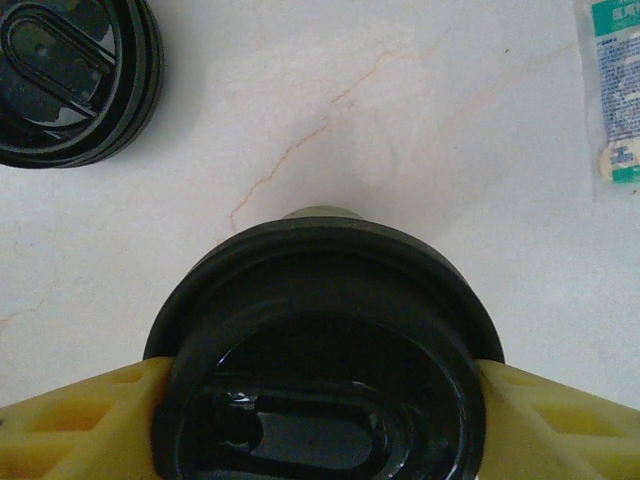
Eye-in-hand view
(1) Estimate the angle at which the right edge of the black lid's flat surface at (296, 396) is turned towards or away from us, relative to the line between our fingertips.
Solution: away from us by 1 degree
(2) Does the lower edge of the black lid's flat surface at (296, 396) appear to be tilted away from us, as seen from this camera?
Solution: yes
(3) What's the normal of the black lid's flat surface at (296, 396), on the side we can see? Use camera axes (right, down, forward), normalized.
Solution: [0.02, 0.21, -0.98]
